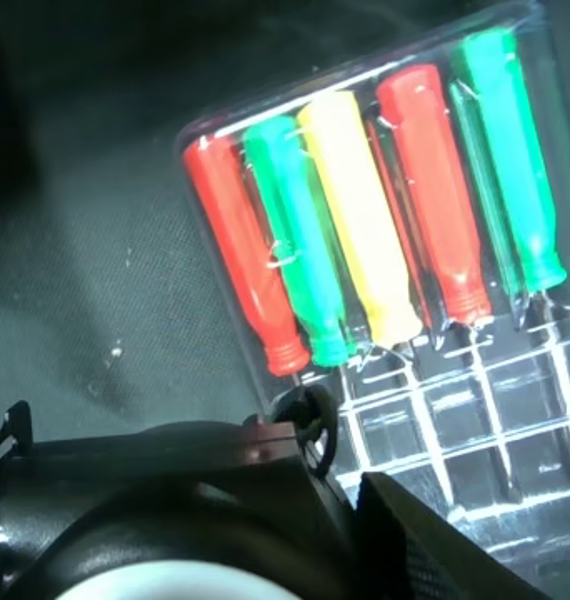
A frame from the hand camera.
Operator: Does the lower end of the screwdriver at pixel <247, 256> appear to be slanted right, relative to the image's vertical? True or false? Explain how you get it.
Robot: Ends: lower <293, 373>; upper <199, 137>
Result: true
